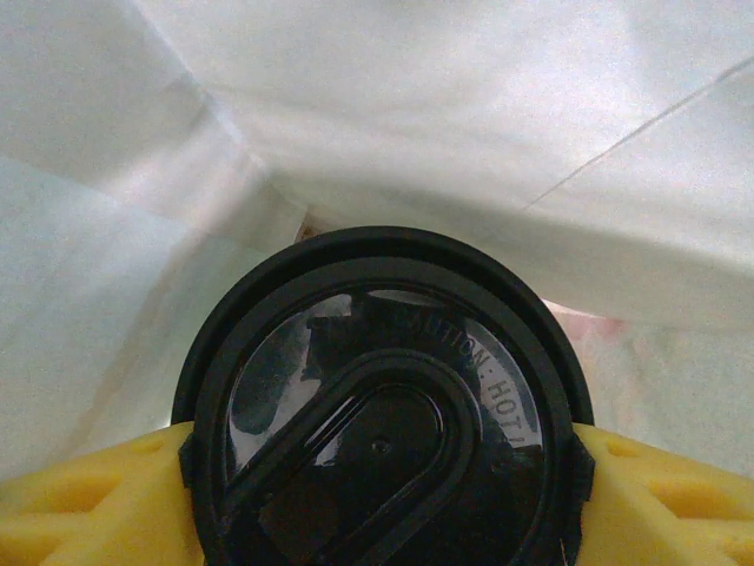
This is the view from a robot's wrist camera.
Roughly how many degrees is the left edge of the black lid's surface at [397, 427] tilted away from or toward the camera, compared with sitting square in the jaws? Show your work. Normal (right, down, forward): [0.01, -0.17, -0.99]
Line between the fingertips: [1.00, 0.00, -0.02]
Result: 2 degrees toward
